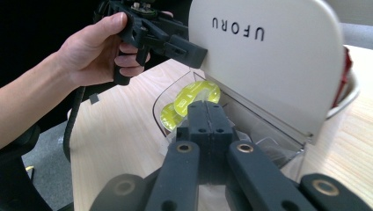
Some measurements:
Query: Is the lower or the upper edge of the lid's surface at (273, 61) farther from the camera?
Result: lower
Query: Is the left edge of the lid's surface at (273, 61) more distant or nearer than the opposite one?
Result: more distant
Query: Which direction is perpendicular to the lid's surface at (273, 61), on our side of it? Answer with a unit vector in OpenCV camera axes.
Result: x=-0.87, y=0.34, z=-0.34
